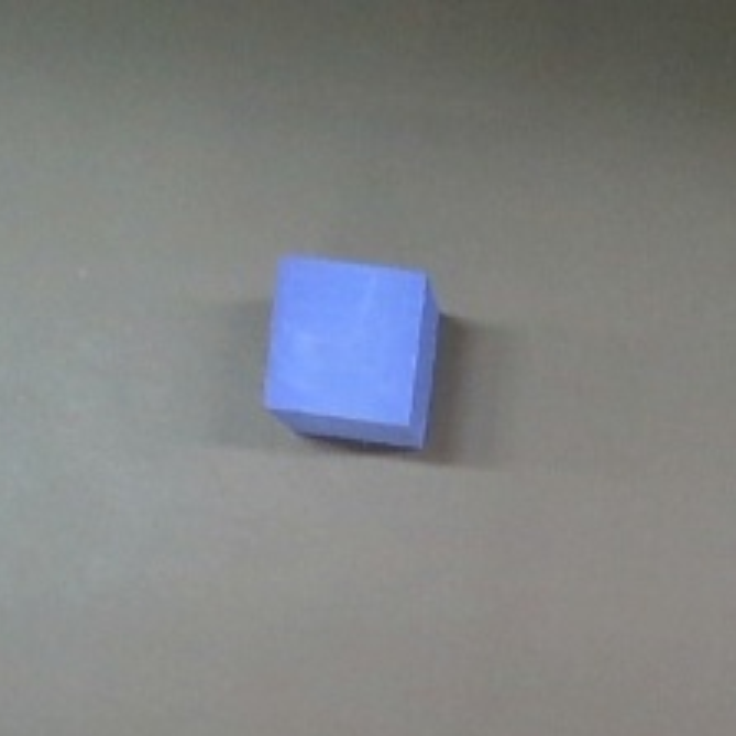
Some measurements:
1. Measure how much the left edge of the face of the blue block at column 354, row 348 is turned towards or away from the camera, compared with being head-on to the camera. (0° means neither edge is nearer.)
10° away from the camera.
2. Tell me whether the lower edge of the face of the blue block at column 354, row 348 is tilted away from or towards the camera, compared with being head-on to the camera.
Towards the camera.
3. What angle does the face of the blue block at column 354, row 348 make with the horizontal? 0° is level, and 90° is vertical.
2°.
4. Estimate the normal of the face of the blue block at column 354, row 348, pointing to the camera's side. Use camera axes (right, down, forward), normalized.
(-0.16, -0.19, -0.97)
